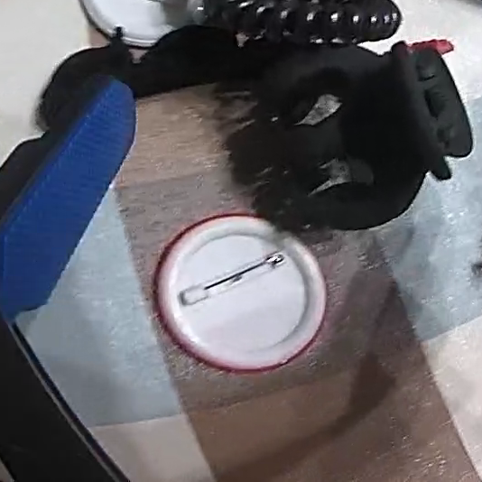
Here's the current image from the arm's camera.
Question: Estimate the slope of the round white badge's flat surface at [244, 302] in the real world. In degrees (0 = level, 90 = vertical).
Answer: 2°

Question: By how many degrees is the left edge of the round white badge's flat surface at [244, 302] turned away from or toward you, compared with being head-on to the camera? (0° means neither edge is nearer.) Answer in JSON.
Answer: {"direction": "toward", "degrees": 5}

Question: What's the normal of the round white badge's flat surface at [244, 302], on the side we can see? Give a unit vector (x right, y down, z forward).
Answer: x=0.09, y=-0.09, z=-0.99

